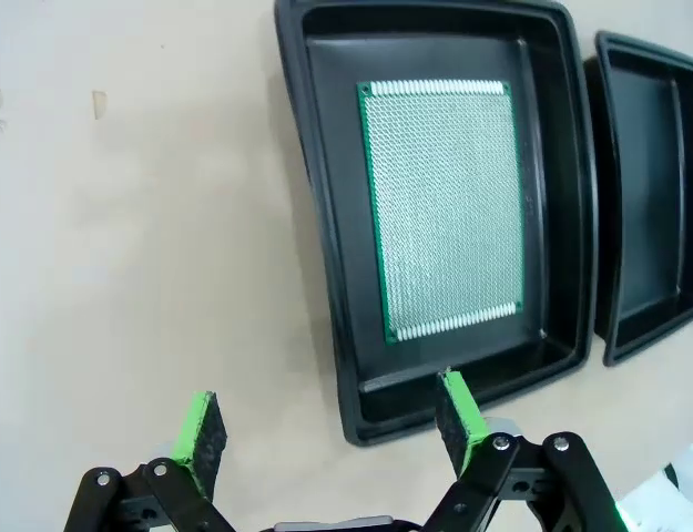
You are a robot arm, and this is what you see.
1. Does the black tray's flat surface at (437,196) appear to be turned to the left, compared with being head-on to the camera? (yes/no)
no
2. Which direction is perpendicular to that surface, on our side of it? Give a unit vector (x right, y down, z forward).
(0.22, 0.22, -0.95)
